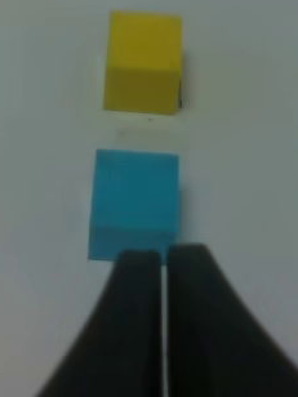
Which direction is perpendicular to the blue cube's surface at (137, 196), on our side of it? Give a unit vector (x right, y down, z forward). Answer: [0.11, -0.46, -0.88]
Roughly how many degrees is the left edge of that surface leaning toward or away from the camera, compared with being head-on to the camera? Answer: 6° toward.
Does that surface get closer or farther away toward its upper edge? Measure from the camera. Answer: Farther away.
